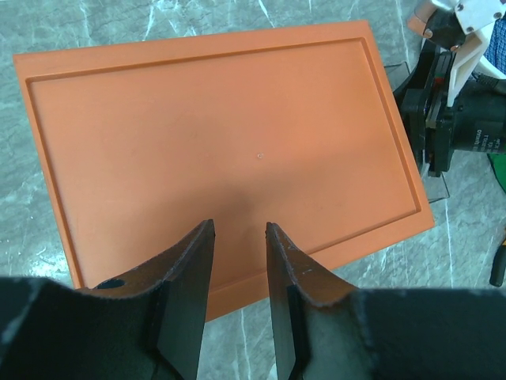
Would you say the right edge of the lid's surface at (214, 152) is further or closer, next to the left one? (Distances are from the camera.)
further

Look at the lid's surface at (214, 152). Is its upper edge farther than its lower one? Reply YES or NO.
YES

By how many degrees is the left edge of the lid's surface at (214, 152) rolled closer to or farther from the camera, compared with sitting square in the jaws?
18° closer

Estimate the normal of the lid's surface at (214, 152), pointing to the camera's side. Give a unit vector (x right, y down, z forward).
[0.31, -0.14, -0.94]

